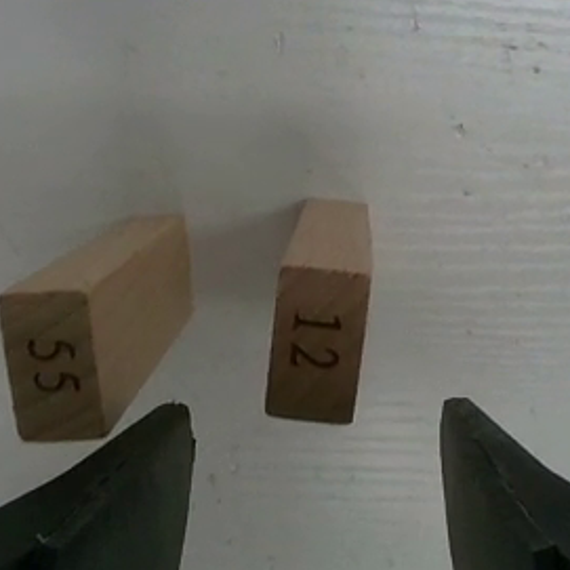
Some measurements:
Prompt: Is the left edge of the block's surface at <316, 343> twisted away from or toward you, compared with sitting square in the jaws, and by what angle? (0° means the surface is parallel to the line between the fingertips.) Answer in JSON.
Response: {"direction": "away", "degrees": 1}

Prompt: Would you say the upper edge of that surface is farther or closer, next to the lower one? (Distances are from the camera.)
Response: Closer

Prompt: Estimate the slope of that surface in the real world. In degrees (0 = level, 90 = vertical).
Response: 1°

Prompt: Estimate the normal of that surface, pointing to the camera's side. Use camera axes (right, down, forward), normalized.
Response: x=-0.10, y=0.22, z=-0.97

